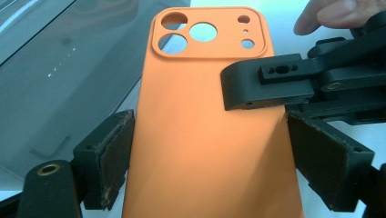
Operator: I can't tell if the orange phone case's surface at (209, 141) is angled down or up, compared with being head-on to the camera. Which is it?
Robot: up
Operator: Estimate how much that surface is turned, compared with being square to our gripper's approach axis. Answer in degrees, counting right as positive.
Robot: -4
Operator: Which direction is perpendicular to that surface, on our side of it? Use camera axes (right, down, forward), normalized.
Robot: x=-0.06, y=-0.31, z=-0.95
